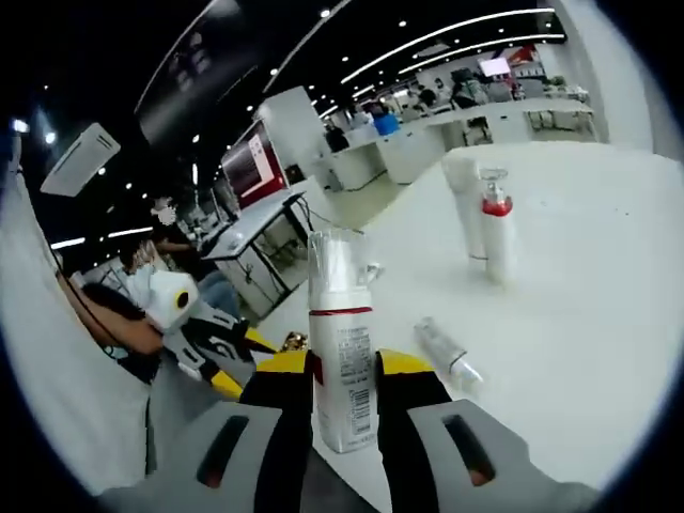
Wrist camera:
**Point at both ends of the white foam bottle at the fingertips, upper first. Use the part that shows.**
column 333, row 229 and column 353, row 451

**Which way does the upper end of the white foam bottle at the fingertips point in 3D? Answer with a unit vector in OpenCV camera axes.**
(-0.08, -0.99, 0.11)

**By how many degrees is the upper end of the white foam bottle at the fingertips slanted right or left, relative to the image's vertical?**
5° left

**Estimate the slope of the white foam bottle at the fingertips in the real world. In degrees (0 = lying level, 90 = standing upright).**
48°

